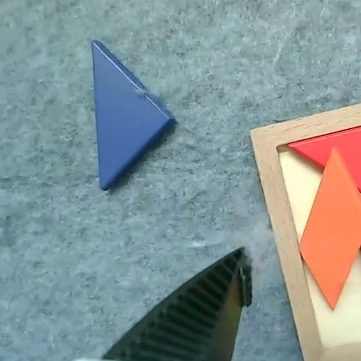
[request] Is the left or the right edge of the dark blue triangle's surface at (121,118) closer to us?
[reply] Right.
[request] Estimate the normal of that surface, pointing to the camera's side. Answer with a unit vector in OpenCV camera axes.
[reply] x=-0.27, y=0.08, z=-0.96
